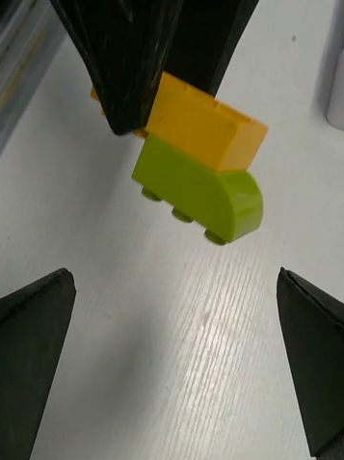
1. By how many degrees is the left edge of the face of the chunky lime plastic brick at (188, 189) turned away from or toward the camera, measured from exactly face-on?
31° away
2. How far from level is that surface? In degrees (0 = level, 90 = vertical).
48°
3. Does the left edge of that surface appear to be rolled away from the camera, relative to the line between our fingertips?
yes
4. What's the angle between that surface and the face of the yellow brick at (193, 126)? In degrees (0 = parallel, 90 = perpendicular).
2°
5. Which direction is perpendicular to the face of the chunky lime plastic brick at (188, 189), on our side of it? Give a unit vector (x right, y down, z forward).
x=-0.55, y=0.20, z=-0.81
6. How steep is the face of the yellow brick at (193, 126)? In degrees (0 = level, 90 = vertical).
46°
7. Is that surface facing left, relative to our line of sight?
yes
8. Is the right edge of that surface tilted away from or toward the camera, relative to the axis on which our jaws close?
toward
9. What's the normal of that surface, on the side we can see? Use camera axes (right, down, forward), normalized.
x=-0.52, y=0.20, z=-0.83
